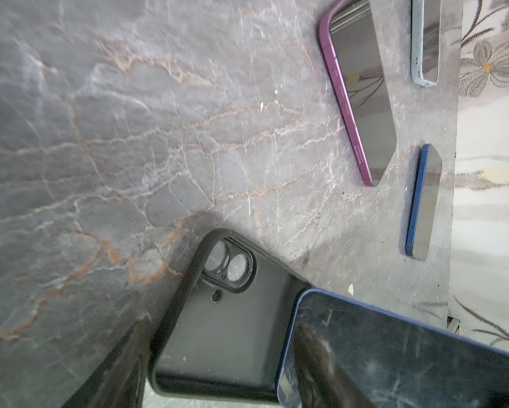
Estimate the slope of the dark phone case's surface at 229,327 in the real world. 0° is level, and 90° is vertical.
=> 1°
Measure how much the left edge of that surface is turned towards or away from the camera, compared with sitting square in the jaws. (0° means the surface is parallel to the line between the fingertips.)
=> 35° towards
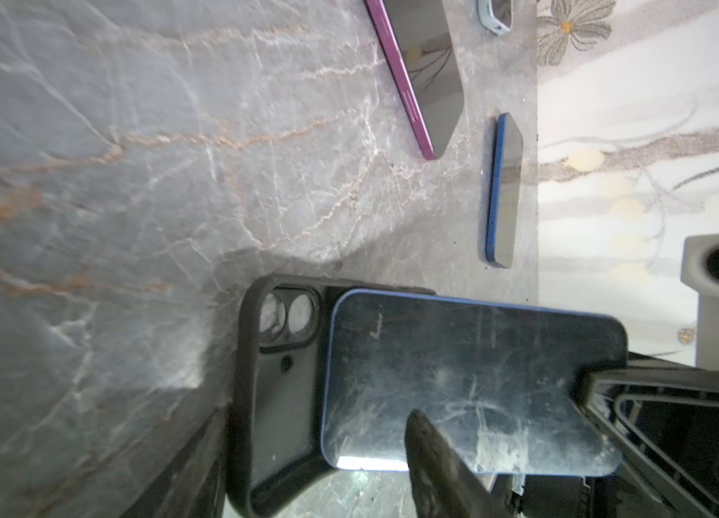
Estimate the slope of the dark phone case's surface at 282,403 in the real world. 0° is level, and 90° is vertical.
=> 2°
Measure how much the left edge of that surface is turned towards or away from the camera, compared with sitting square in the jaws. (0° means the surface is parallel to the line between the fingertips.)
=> 45° towards
